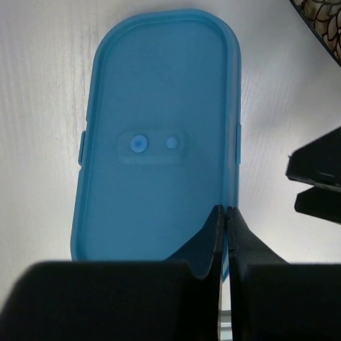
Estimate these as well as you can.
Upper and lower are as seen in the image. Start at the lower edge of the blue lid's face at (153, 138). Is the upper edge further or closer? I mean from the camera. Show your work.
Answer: Normal (right, down, forward): x=-0.39, y=-0.17, z=-0.91
Result: further
